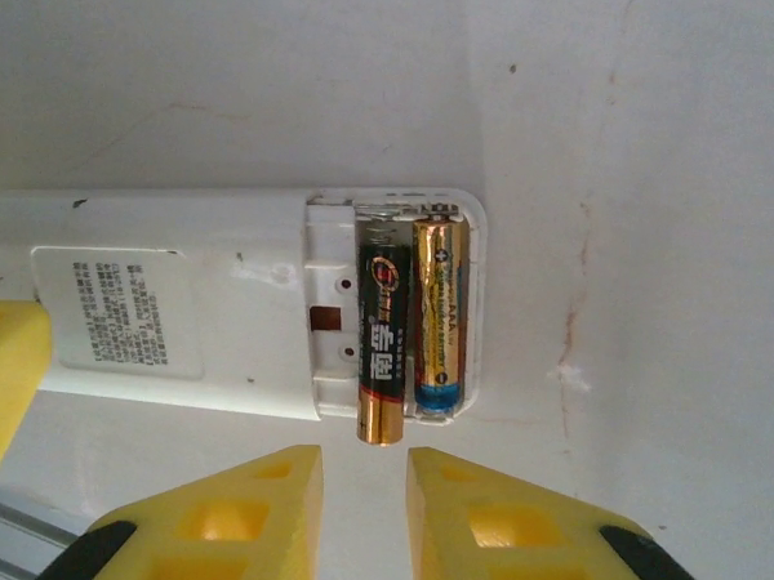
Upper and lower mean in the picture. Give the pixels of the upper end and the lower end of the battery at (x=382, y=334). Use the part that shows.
(x=385, y=227) and (x=379, y=445)
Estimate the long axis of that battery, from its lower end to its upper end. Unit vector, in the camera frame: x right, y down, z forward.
x=0.03, y=-0.97, z=-0.25
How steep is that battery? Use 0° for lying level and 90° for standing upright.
4 deg
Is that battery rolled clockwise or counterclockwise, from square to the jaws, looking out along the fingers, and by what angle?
clockwise by 1 deg
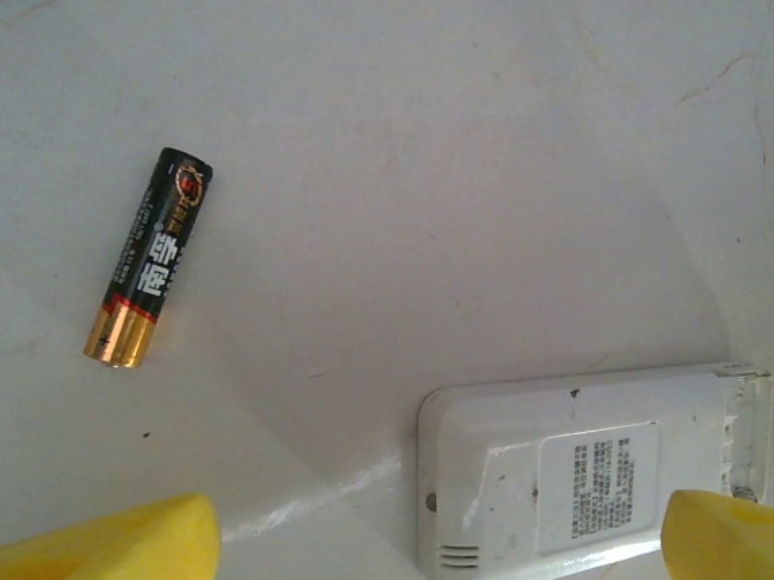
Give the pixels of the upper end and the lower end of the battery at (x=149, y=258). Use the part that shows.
(x=187, y=153) and (x=111, y=365)
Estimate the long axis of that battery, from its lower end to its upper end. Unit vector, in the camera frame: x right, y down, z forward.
x=0.32, y=-0.94, z=0.08
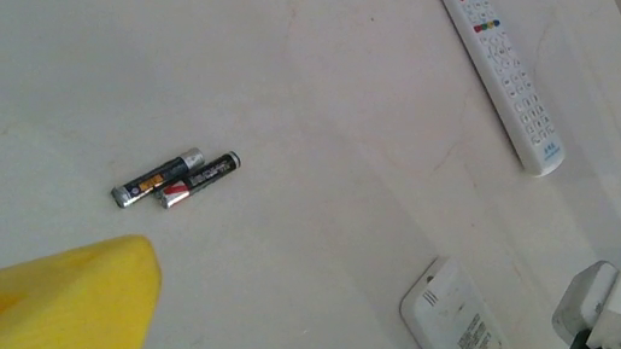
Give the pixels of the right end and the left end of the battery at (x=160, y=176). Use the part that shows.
(x=202, y=155) and (x=115, y=200)
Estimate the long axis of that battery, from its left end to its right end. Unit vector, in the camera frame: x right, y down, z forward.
x=0.71, y=-0.46, z=0.53
